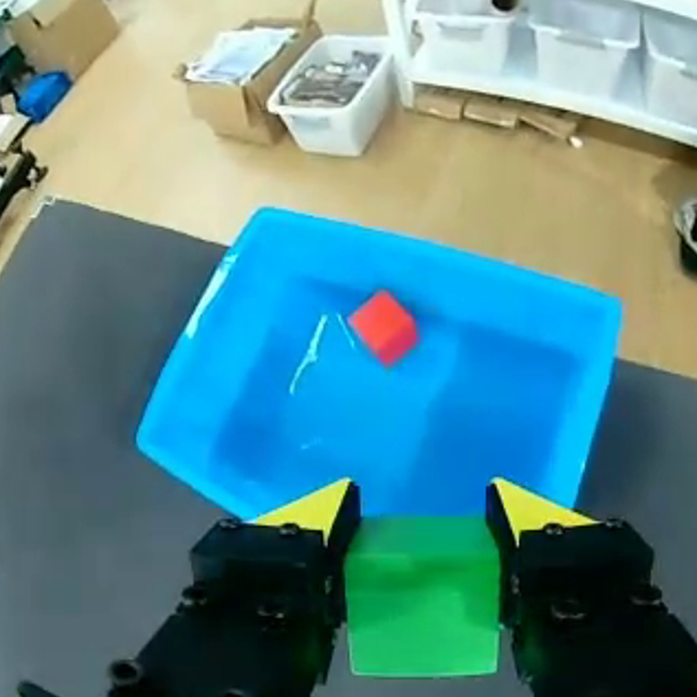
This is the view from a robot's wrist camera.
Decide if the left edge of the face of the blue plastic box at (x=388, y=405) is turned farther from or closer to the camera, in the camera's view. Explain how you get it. Normal (right, down, forward): (-0.28, -0.34, -0.89)
Result: Farther.
